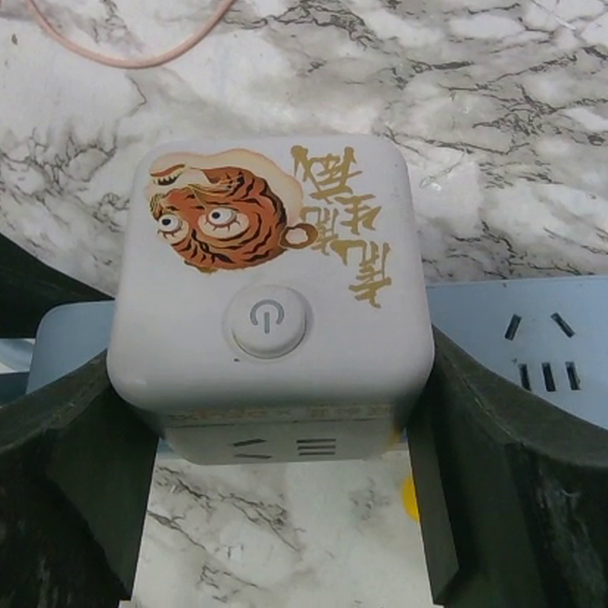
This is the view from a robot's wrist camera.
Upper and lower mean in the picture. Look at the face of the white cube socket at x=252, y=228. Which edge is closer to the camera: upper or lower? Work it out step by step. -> Normal (right, down, forward): [-0.02, -0.42, -0.91]
Result: Lower.
